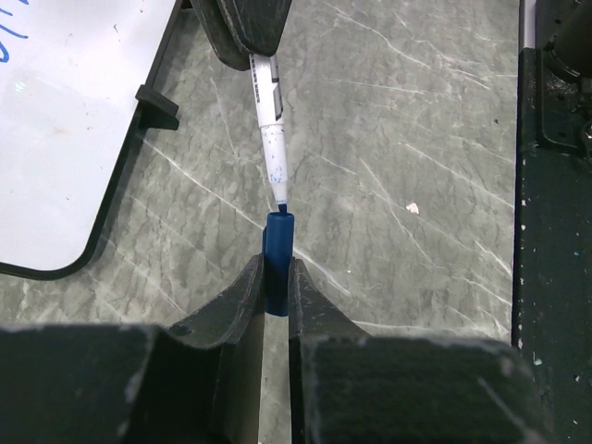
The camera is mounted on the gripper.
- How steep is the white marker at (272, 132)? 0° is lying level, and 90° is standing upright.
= 38°
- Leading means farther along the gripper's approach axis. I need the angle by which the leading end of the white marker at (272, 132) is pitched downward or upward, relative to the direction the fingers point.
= up by 51°
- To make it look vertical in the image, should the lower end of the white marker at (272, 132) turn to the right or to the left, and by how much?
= turn it left by 7°
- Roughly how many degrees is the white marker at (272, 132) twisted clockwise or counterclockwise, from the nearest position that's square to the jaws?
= CCW by 9°
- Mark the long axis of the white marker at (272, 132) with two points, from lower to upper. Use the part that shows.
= (281, 204) and (262, 53)
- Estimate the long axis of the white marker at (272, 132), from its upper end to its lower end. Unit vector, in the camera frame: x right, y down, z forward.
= x=0.12, y=0.97, z=0.20
